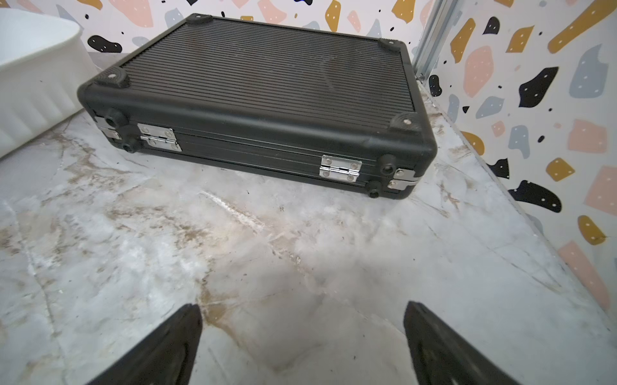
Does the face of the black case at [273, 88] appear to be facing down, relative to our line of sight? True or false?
False
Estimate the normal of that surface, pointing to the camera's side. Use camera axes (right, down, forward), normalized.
(0.06, -0.60, -0.80)
